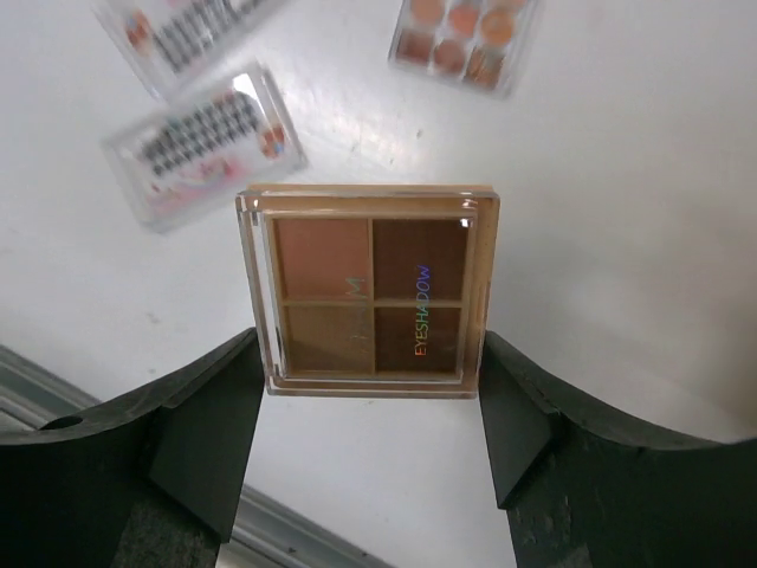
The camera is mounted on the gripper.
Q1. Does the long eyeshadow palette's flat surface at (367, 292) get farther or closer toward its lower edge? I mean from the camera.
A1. farther

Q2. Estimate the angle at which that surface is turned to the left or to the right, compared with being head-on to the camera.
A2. to the left by 5 deg

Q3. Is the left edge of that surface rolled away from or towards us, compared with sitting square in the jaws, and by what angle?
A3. away from us by 1 deg

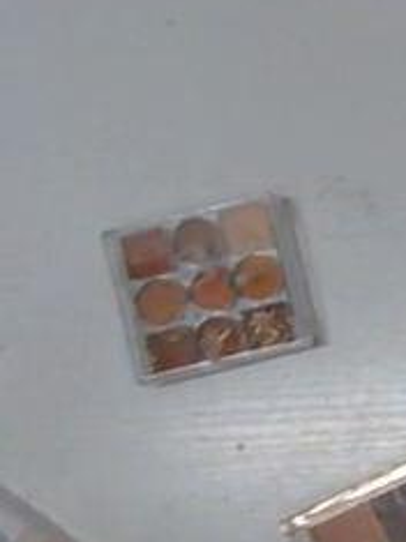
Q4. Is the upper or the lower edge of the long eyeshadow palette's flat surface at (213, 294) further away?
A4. the upper edge

